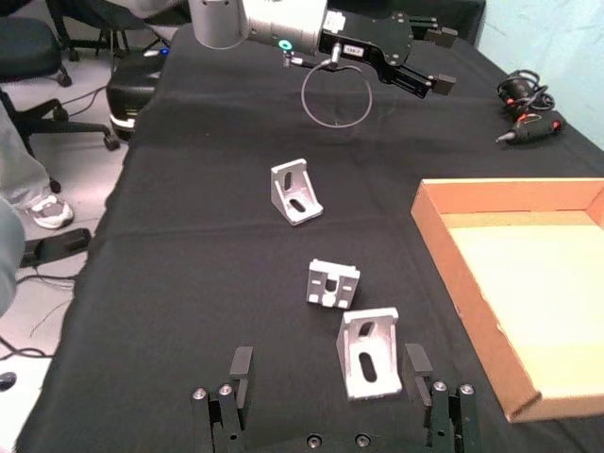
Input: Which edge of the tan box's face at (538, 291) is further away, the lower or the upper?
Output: upper
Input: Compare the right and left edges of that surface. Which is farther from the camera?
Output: right
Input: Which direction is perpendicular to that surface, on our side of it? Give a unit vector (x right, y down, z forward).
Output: (0.08, -0.71, -0.70)
